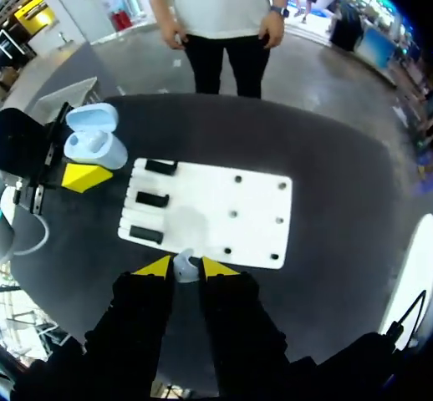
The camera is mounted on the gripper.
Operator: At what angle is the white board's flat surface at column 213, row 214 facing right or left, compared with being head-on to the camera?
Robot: 2° left
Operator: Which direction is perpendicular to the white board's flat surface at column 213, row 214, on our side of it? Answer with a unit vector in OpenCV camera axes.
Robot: [-0.03, -0.18, -0.98]
